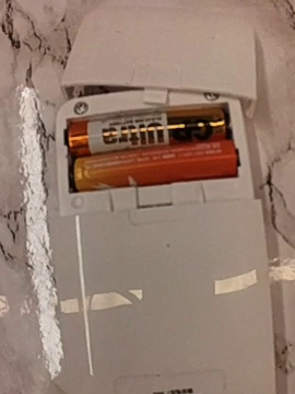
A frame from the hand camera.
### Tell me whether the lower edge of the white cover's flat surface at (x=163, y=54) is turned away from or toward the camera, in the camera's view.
Toward

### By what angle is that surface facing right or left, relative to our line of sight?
Left by 2°

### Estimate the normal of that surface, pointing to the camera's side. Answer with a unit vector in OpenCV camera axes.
x=-0.07, y=-0.40, z=-0.91

